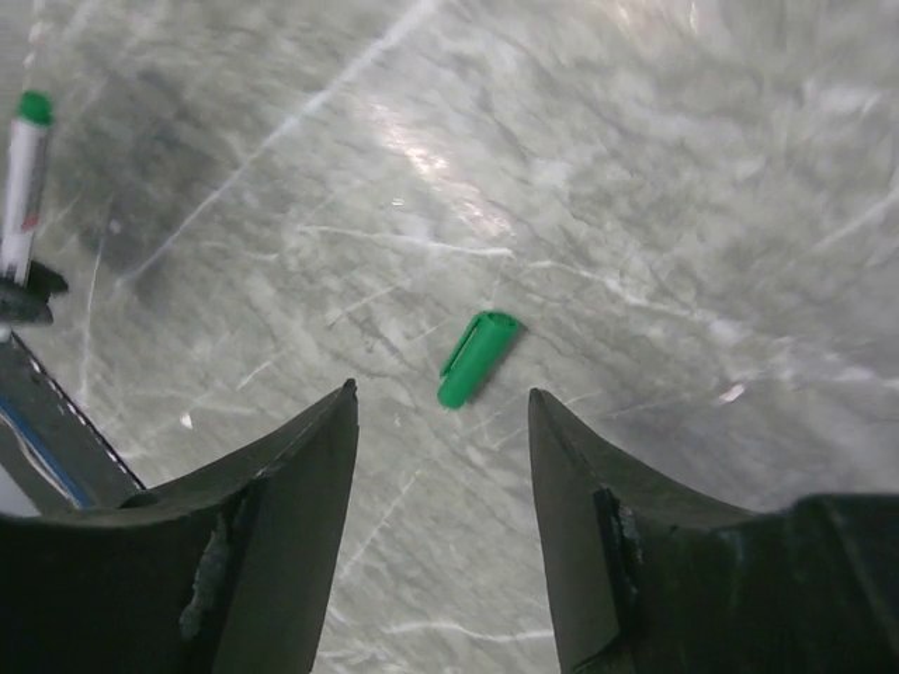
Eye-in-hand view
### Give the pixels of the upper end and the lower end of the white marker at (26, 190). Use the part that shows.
(40, 93) and (12, 283)

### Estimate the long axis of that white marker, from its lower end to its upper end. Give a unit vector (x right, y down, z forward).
(0.55, -0.61, -0.57)

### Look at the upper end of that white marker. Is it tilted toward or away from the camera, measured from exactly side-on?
toward

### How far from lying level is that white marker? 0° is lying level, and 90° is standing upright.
4°

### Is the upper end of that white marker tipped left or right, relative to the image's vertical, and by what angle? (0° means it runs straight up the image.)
8° right

